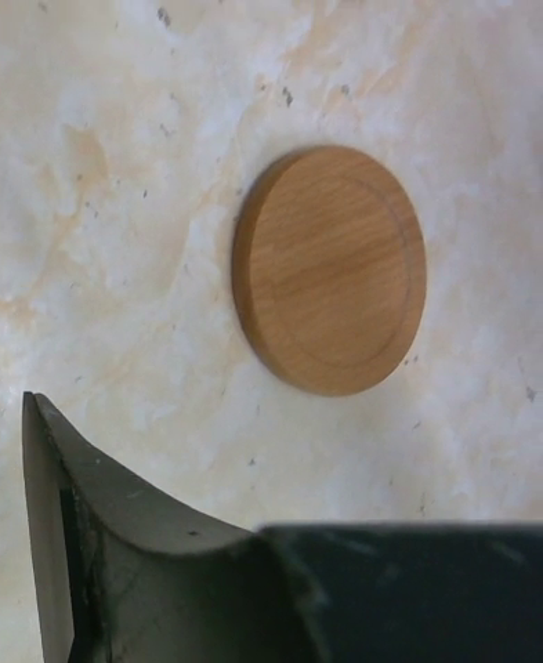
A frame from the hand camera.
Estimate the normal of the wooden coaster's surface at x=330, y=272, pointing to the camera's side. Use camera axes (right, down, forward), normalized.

(0.72, 0.00, -0.69)

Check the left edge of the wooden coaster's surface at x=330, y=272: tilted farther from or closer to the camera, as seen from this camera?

closer to the camera

